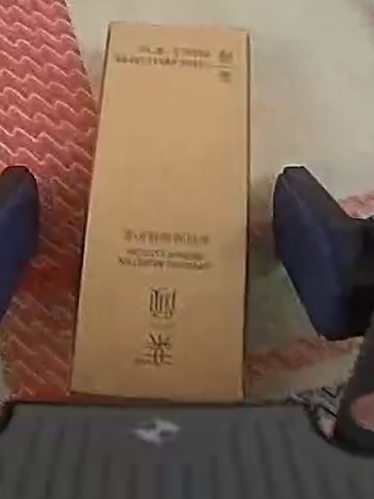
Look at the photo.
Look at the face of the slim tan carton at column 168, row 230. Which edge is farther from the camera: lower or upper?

Upper

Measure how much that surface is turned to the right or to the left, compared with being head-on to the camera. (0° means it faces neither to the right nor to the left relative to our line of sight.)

Right by 1 degree

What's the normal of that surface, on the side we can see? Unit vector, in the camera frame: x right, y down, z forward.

x=0.04, y=-0.35, z=-0.94

